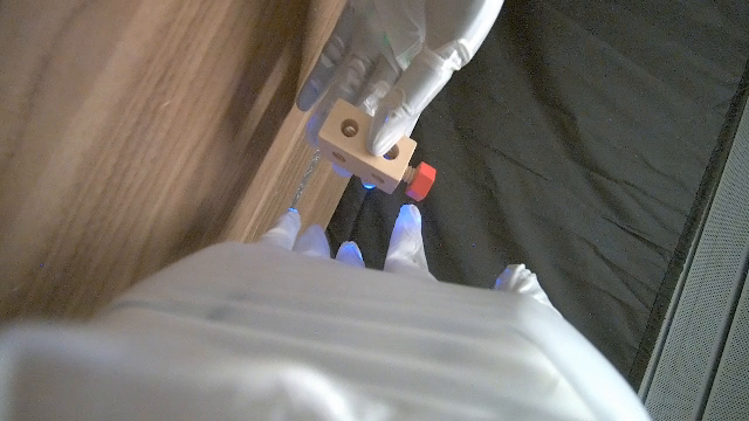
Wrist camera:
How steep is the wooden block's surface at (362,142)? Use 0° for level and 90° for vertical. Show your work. Normal (right, down, forward): (0.10, -0.24, -0.96)
Up: (0.89, 0.44, -0.08)
Result: 86°
